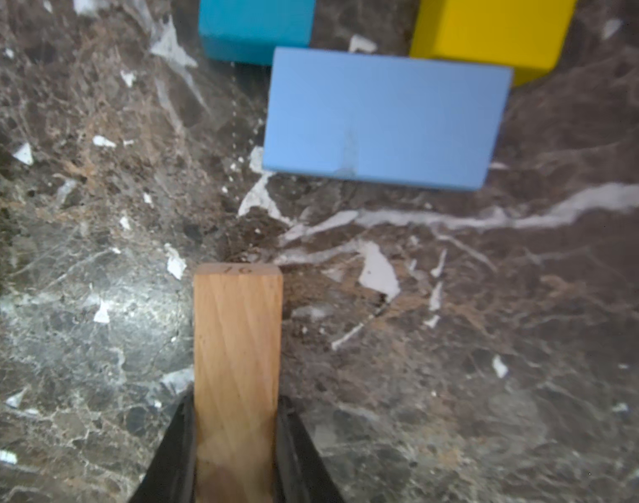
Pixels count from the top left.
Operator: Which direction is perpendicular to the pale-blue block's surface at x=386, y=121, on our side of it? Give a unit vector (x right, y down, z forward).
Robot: x=0.19, y=0.19, z=-0.96
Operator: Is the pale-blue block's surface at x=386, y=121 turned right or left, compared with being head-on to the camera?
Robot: Right
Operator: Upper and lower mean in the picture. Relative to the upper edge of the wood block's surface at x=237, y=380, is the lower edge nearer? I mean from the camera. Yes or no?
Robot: No
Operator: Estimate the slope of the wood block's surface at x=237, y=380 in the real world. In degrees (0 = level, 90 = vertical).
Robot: 7 deg
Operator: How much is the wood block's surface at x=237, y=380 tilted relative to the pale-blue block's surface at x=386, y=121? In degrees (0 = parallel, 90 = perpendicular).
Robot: 8 deg
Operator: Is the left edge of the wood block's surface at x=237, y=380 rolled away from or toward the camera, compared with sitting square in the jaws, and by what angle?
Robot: 0 deg
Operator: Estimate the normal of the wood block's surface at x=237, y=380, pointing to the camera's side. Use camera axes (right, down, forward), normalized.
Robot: x=0.29, y=0.10, z=-0.95
